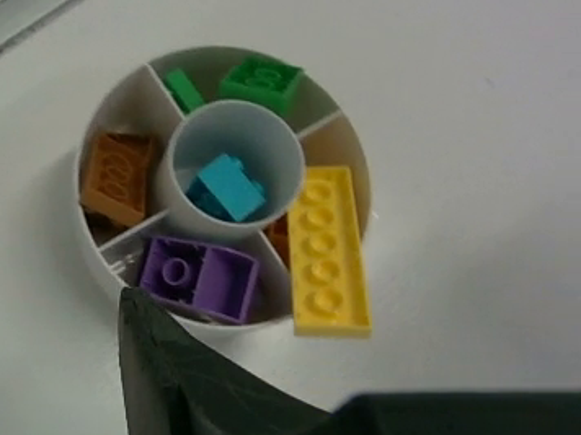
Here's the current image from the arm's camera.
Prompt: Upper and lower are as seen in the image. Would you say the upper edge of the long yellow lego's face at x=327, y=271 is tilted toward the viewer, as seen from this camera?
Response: no

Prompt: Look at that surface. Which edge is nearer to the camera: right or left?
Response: left

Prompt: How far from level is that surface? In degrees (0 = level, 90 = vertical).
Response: 25 degrees

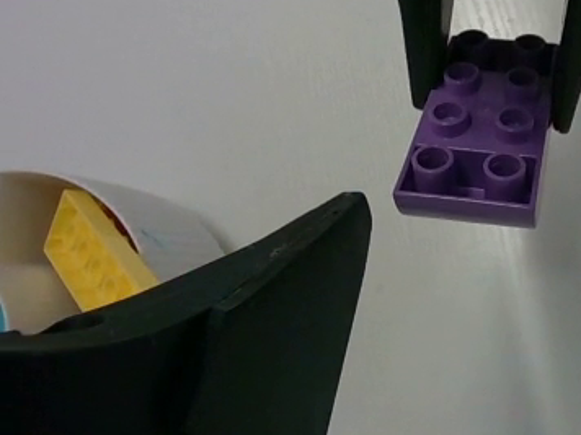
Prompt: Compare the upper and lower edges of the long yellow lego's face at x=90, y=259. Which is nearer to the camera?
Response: lower

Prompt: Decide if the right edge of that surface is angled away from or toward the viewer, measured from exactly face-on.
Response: toward

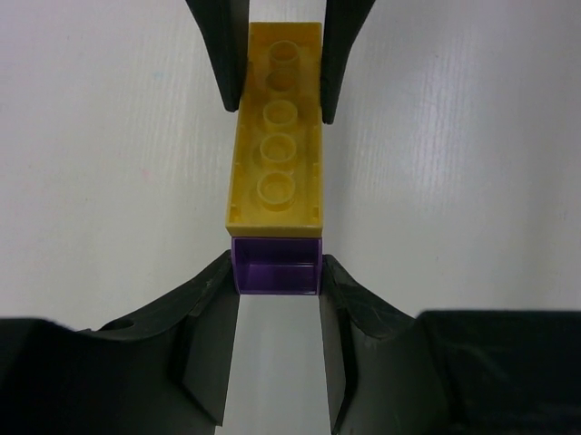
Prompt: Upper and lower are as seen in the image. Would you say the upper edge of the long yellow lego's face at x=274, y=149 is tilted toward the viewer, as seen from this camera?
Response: no

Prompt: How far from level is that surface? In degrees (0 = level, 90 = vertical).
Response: 19 degrees

